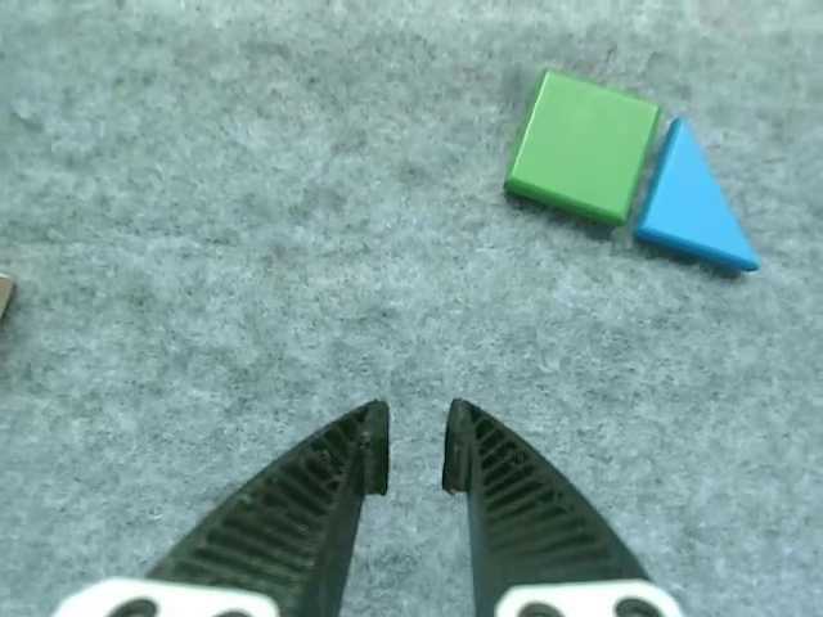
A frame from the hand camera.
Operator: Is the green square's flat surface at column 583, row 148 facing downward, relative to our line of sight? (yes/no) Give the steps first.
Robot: Normal (right, down, forward): x=-0.05, y=-0.15, z=-0.99
Result: no
